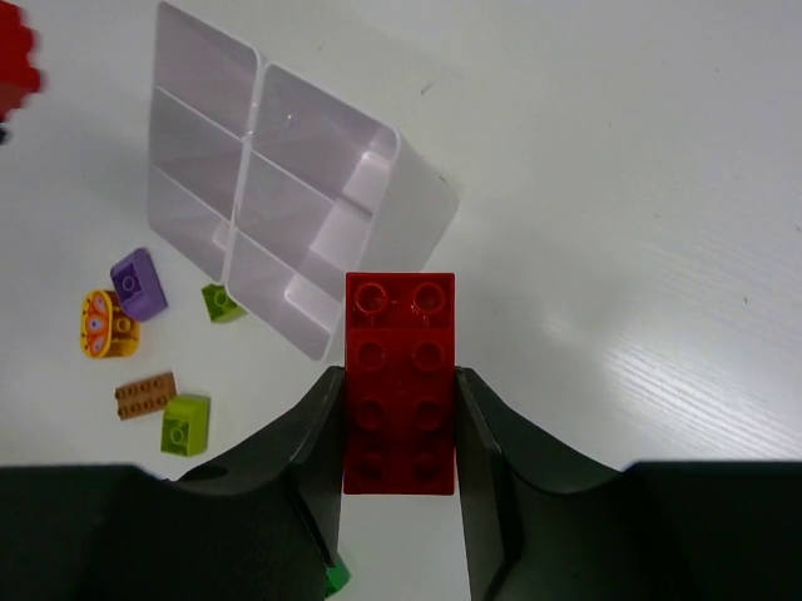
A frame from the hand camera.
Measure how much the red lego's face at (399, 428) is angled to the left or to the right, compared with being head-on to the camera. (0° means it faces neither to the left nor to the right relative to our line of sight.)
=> 0 degrees
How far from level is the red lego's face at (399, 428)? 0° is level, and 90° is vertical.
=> 21 degrees
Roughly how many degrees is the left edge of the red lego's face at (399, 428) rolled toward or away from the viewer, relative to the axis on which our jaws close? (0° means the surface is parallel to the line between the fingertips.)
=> toward the viewer by 1 degree
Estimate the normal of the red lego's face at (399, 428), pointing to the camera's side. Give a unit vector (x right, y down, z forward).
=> x=0.00, y=-0.02, z=-1.00
